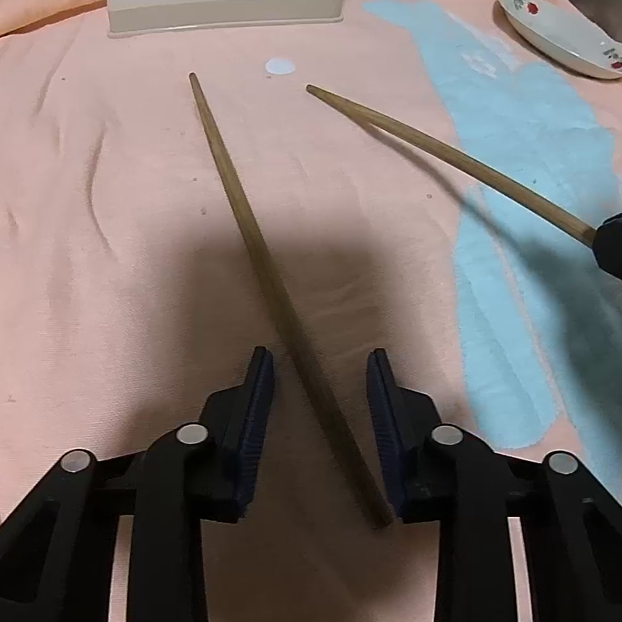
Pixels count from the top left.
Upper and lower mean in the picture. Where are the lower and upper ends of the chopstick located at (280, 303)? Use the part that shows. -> (384, 526) and (190, 73)
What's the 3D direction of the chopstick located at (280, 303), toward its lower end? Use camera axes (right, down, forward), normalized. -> [0.39, 0.85, -0.35]
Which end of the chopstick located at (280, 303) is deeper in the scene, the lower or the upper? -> The upper end
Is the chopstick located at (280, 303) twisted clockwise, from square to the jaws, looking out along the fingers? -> No
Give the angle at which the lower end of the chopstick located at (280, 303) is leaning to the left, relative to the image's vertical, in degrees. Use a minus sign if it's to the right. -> -23
